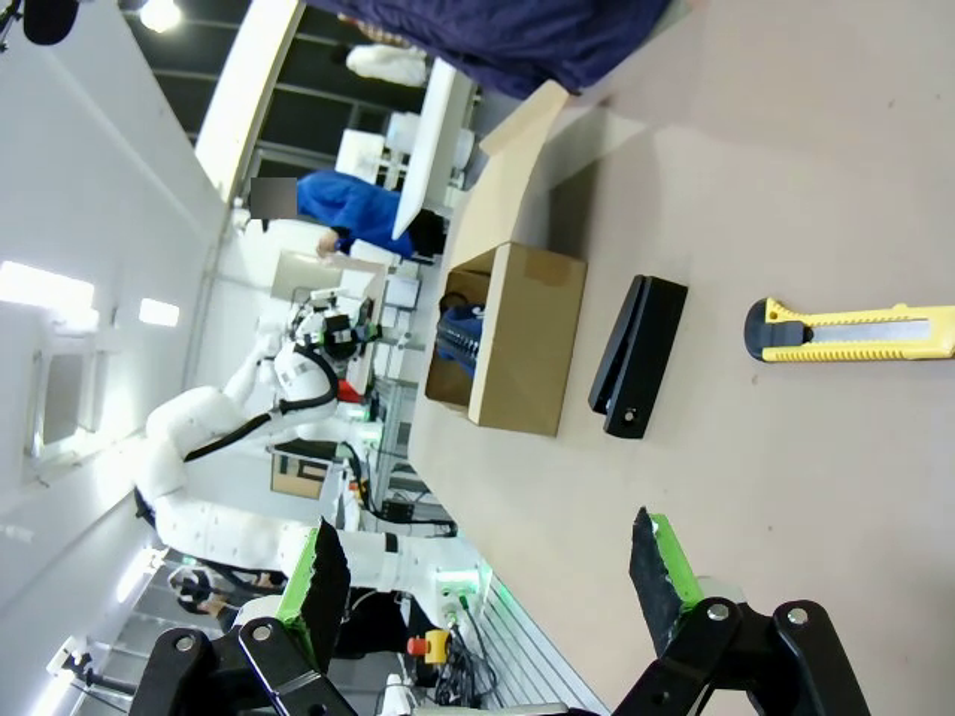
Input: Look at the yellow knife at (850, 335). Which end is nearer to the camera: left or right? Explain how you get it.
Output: Ends: left (743, 336); right (954, 335)
Axis, right to left (right, down, forward): [-0.34, -0.01, 0.94]
Result: right
